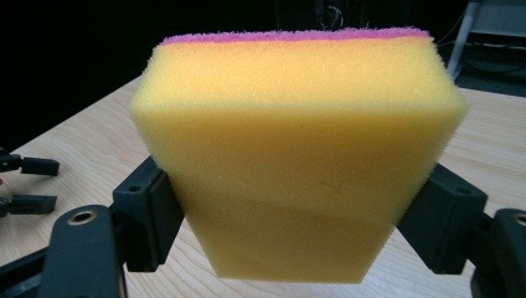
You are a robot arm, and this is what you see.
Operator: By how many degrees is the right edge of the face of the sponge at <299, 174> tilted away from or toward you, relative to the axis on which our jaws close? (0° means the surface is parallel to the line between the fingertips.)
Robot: Toward me by 5°.
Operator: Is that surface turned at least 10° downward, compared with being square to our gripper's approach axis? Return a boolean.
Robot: True
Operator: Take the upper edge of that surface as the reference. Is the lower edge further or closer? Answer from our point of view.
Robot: Further.
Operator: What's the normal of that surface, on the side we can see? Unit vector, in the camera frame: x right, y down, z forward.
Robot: [-0.08, 0.74, -0.66]
